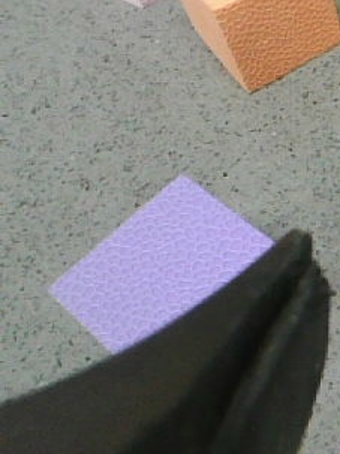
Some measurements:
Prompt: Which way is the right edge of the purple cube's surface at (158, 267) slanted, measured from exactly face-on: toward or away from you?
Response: toward

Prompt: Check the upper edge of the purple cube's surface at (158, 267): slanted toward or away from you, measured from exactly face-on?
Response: away

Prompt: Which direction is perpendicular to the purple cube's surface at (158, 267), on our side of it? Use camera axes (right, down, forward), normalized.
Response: x=-0.35, y=-0.50, z=-0.79

